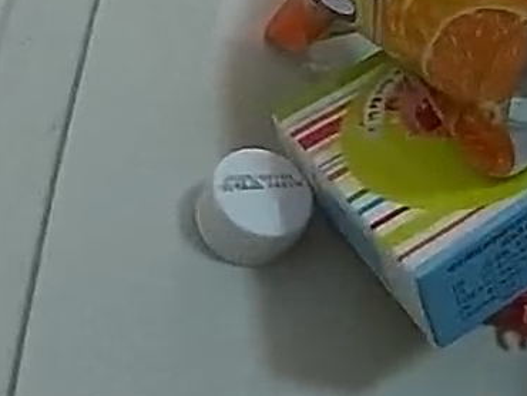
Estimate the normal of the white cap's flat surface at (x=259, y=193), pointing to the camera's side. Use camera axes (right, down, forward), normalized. [0.22, -0.51, -0.83]
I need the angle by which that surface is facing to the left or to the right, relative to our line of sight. 15 degrees right.
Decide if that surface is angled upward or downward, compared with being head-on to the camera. Up.
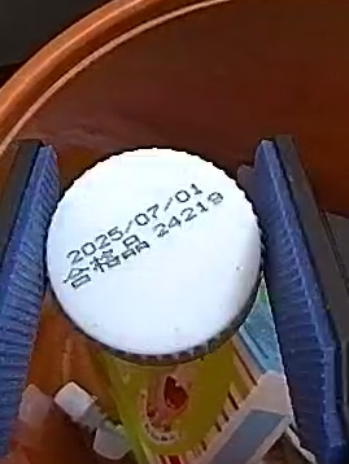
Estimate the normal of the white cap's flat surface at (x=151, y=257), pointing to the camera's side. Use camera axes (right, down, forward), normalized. [-0.05, -0.30, -0.95]
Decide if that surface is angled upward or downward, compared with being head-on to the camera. Up.
